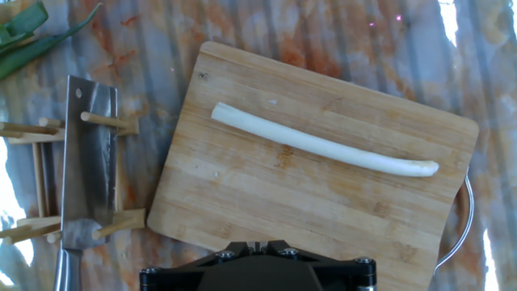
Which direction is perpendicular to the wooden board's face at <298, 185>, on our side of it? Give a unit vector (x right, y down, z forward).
x=-0.06, y=-0.01, z=-1.00
